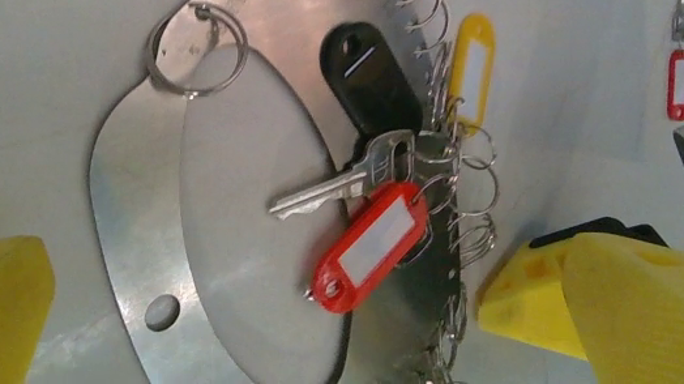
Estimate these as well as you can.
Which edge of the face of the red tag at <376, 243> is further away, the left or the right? The right edge.
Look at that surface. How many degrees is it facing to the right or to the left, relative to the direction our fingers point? 37° to the right.
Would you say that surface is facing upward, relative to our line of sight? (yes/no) No.
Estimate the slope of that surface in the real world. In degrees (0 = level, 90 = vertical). 4°.
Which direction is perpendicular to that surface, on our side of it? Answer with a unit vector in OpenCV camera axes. x=0.62, y=0.23, z=-0.75
